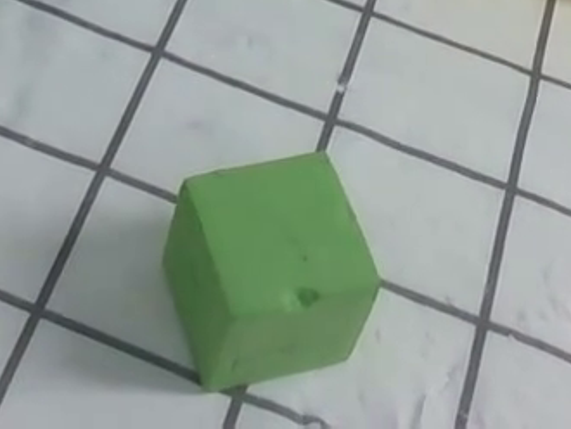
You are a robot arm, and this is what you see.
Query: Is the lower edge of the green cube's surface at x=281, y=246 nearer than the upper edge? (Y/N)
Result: Y
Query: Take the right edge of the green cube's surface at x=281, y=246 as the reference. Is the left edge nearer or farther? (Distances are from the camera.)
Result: Nearer.
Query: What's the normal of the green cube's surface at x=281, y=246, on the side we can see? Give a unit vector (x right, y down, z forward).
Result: [0.19, -0.52, -0.84]
